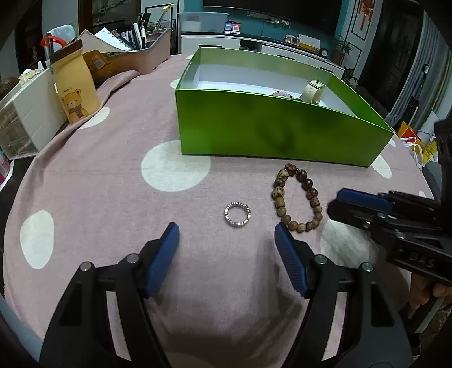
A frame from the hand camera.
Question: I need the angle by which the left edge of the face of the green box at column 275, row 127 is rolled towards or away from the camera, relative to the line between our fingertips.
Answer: Towards by 2°.

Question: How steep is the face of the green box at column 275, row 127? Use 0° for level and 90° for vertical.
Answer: 90°.

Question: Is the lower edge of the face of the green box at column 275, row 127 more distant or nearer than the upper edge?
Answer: More distant.

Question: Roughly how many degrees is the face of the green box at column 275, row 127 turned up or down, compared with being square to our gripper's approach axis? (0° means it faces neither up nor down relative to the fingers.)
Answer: Down by 39°.

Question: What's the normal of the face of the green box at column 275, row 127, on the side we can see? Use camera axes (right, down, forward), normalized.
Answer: [0.03, 0.83, -0.56]

